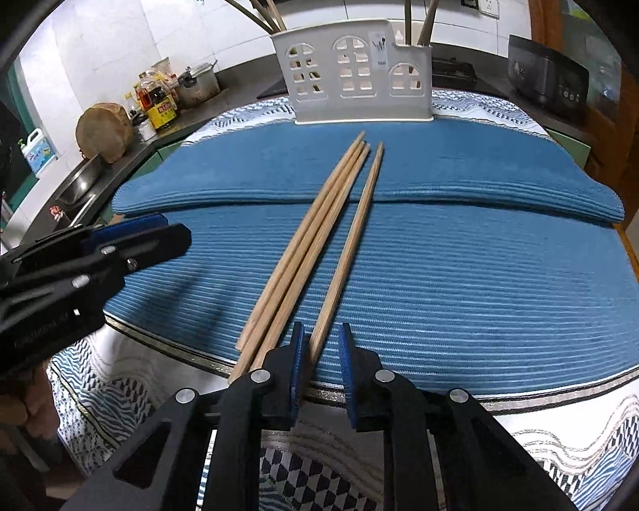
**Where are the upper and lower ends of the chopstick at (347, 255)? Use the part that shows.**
(383, 143) and (307, 367)

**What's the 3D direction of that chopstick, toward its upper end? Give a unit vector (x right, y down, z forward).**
x=0.33, y=-0.80, z=0.50

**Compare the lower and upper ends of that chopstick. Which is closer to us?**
the lower end

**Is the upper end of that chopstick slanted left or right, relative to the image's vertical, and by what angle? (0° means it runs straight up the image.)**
right by 19°

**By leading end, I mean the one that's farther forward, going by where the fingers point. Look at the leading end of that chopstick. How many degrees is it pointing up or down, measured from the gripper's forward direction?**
up by 47°

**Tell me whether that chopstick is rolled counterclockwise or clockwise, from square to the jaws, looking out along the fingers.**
clockwise

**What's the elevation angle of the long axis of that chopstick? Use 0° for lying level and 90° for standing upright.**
4°

